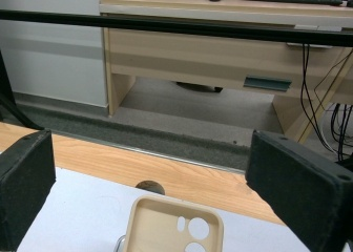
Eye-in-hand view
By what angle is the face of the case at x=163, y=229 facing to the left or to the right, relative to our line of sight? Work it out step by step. Normal (right, down, forward): x=0.11, y=-0.37, z=-0.92
Result: To the right by 3 degrees
